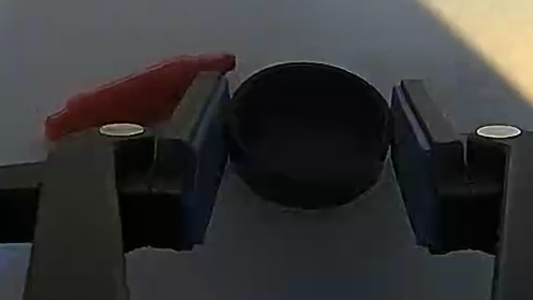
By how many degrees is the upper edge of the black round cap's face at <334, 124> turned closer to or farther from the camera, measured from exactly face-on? 27 degrees farther from the camera.
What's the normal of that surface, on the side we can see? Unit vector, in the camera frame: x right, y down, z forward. x=0.06, y=-0.42, z=-0.90
